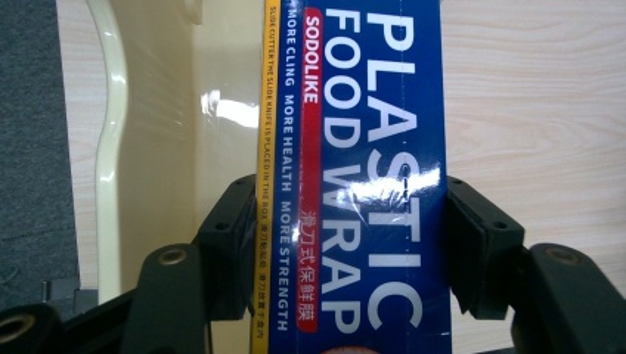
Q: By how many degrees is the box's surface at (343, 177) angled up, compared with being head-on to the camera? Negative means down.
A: 9
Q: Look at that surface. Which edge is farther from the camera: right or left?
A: right
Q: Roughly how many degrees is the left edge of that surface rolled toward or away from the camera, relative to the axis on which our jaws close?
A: 5 deg toward
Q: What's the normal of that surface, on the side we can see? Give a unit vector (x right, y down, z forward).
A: [0.09, -0.15, -0.98]
